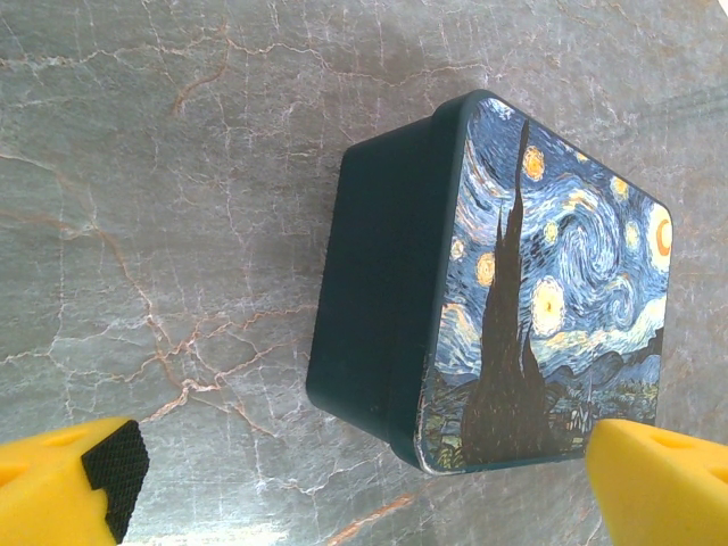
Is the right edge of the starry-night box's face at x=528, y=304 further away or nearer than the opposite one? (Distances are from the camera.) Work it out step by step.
Normal (right, down, forward): x=0.59, y=0.02, z=-0.81
Result: further away
